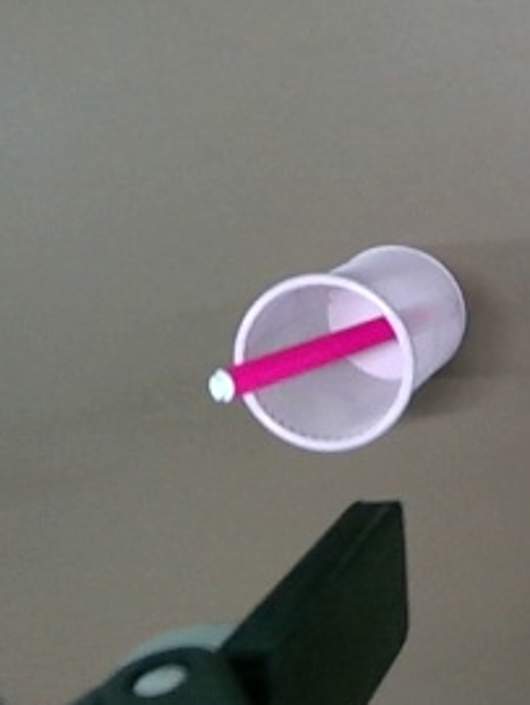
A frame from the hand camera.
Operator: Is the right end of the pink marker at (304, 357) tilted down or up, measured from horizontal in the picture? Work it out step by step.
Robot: Ends: right (392, 325); left (209, 391)
Result: Up.
